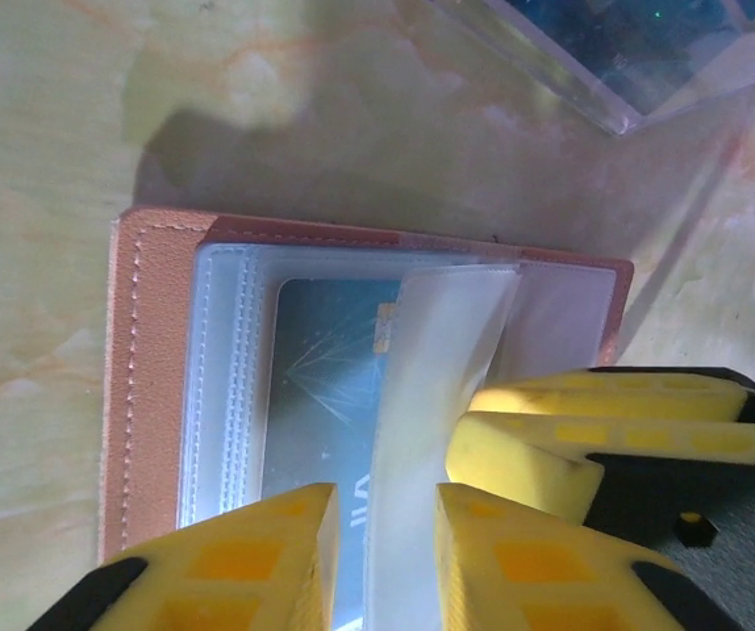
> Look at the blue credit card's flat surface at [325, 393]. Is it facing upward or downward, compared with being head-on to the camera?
downward
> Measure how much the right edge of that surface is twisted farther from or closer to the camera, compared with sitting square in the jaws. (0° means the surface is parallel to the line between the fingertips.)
farther from the camera by 36°
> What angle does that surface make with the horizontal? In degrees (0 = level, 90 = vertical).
2°
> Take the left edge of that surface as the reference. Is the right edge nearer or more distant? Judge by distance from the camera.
more distant
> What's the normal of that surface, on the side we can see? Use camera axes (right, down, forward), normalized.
(0.57, 0.25, -0.78)
